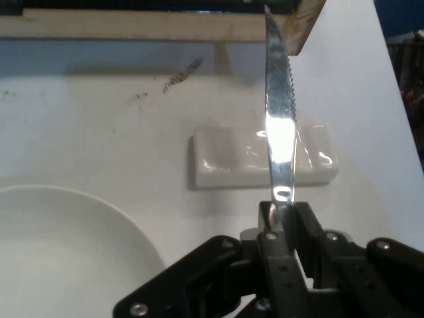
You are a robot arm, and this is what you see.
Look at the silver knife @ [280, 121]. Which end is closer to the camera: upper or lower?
Lower
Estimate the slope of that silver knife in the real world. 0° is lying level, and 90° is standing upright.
7°
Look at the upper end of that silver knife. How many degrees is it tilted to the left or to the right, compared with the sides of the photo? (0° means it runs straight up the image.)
Left by 3°
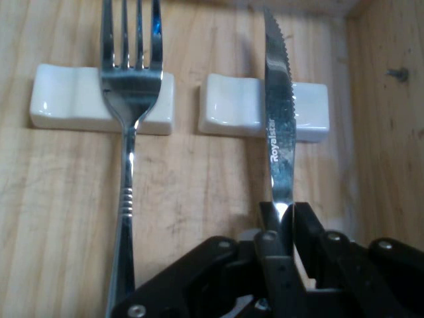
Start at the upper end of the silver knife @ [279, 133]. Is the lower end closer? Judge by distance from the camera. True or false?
True
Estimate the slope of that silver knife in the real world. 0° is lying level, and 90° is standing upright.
4°
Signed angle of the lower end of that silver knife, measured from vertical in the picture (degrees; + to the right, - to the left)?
2
